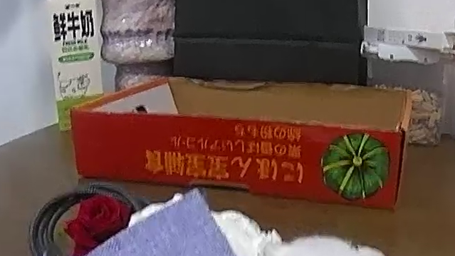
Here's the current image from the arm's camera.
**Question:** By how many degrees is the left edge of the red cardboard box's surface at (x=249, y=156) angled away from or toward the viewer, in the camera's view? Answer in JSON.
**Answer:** {"direction": "away", "degrees": 18}

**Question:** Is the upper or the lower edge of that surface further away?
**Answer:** The lower edge

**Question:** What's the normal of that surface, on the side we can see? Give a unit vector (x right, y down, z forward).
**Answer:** (-0.34, 0.26, -0.91)

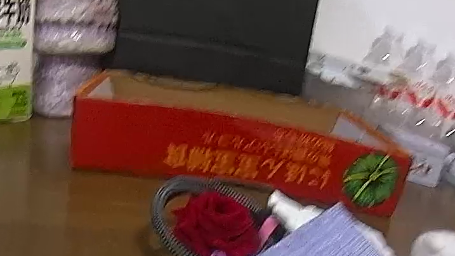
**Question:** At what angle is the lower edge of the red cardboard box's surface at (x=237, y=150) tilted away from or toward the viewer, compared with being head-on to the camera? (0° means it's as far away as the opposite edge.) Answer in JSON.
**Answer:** {"direction": "away", "degrees": 18}

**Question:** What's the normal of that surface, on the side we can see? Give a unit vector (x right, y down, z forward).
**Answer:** (0.10, 0.26, -0.96)

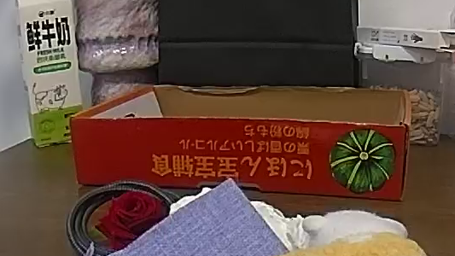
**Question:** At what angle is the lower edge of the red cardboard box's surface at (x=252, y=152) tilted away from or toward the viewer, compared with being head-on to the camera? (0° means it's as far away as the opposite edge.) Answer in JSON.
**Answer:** {"direction": "away", "degrees": 16}

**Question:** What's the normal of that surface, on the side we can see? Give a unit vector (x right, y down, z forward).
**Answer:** (-0.25, 0.24, -0.94)

